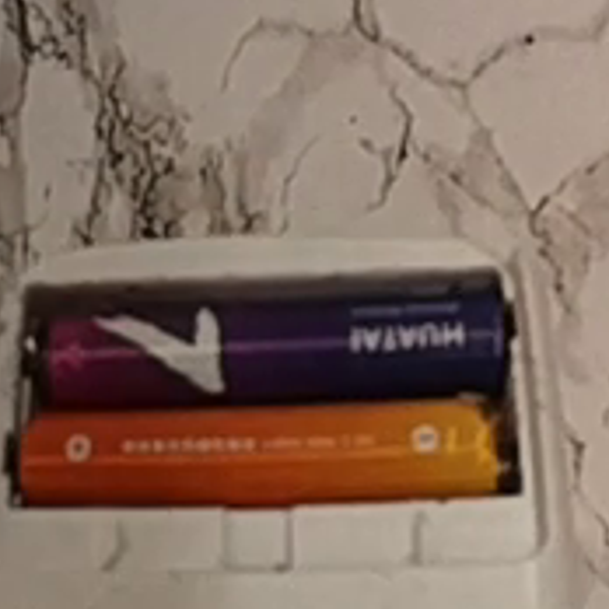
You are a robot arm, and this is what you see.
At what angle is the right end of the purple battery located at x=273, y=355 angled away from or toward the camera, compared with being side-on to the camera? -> Toward by 3 deg
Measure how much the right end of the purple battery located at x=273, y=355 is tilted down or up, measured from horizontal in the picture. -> Up by 2 deg
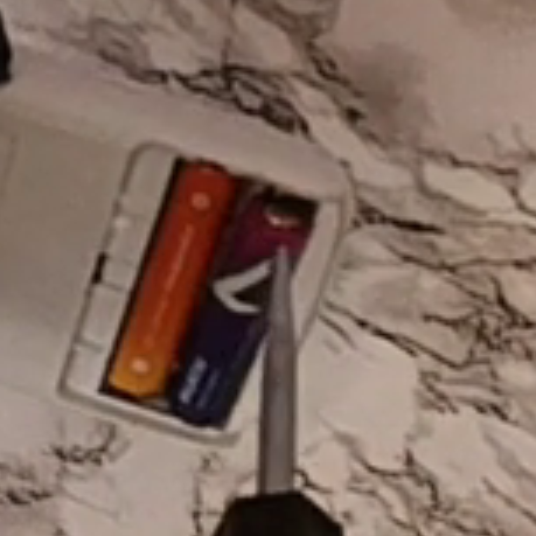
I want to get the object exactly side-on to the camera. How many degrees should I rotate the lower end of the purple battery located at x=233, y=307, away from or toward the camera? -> Turn it toward the camera by 32 deg
